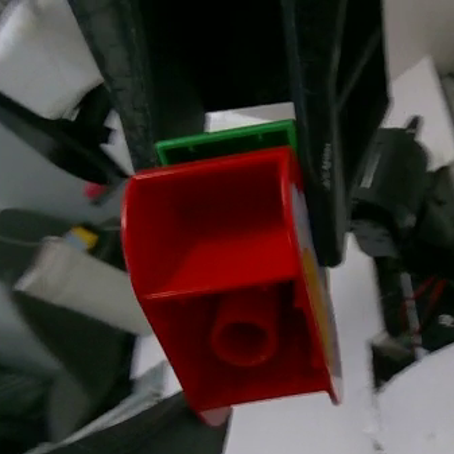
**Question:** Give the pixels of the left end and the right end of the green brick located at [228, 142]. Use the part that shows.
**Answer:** [158, 155] and [296, 131]

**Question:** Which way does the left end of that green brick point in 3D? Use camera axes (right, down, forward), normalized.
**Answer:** (-0.95, 0.19, 0.25)

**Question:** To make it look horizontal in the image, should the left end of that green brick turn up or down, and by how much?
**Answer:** Turn it up by 10°.

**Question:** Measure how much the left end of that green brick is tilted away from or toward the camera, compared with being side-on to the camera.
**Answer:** Away by 13°.

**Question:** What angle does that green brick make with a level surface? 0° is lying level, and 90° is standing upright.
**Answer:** 33°.

